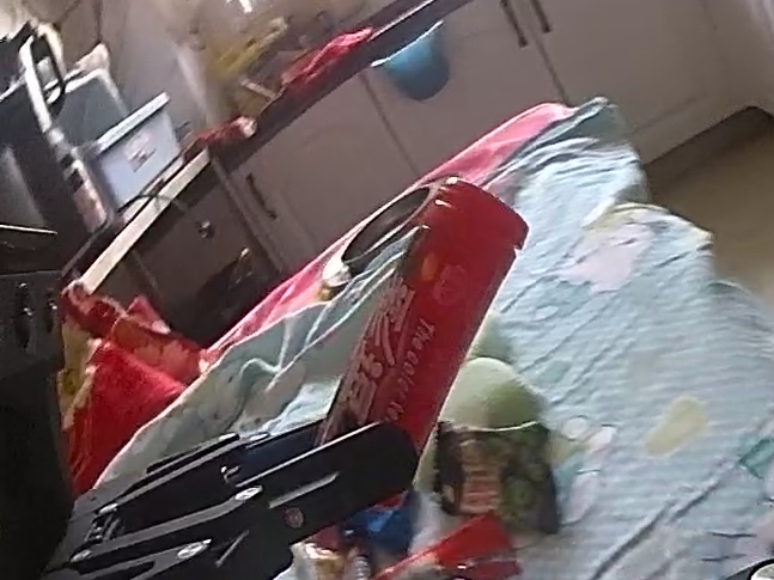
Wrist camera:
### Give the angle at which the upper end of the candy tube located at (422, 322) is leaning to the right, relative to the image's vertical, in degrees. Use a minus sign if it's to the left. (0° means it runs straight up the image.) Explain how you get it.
Ends: upper (491, 194); lower (364, 454)
Result: 26

